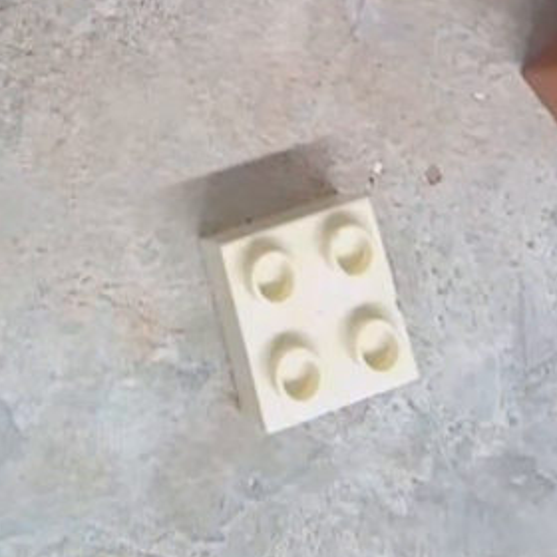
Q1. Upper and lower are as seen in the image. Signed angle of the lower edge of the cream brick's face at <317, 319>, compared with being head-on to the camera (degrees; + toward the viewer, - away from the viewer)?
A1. -6

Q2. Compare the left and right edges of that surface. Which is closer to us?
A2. Left

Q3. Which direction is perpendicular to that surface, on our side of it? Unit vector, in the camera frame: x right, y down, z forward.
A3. (0.16, 0.07, -0.98)

